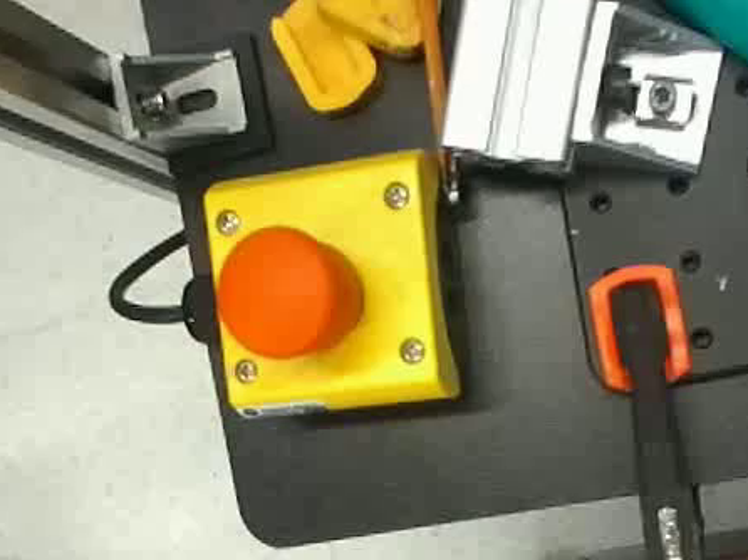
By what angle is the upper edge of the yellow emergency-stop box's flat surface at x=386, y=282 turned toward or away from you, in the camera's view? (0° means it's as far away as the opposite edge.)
Away from me by 3°
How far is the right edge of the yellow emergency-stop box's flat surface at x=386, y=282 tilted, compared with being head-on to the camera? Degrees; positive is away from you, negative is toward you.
-18
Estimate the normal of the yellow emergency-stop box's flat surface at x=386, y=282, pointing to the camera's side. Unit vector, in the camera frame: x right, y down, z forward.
(-0.31, -0.05, -0.95)
